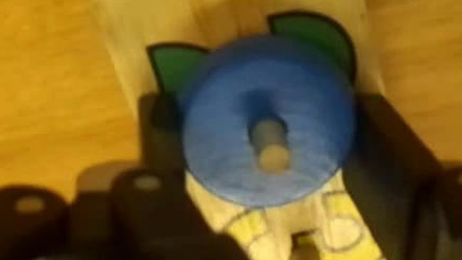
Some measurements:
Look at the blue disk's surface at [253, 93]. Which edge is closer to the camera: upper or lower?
The upper edge.
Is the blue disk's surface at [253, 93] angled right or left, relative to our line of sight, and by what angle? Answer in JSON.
{"direction": "right", "degrees": 6}
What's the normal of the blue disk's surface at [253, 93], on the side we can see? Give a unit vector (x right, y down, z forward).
(0.07, 0.35, -0.93)
